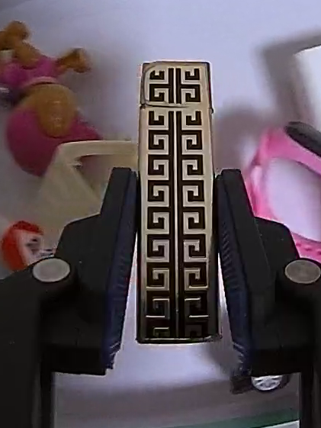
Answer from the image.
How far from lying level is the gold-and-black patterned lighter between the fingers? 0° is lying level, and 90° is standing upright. 13°
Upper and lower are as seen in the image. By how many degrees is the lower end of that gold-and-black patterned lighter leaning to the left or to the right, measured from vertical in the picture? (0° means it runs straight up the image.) 1° right
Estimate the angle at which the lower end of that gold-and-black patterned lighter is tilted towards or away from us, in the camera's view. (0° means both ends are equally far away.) 19° towards
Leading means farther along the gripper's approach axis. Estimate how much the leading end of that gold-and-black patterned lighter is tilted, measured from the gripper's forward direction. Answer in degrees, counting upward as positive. 40
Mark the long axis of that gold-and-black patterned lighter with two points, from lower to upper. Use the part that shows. (180, 343) and (174, 61)
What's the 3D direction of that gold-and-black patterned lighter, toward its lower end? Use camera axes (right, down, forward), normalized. x=0.00, y=0.96, z=-0.28
